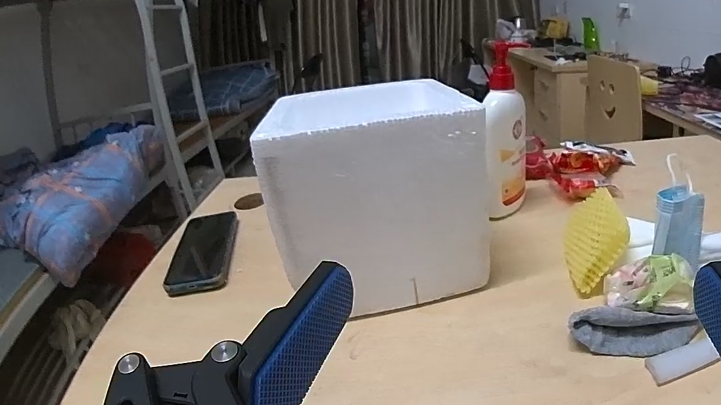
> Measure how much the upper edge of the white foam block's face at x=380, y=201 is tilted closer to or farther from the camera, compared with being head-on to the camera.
closer by 24 degrees
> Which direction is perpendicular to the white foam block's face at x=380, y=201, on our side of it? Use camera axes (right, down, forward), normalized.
(0.08, 0.40, -0.91)
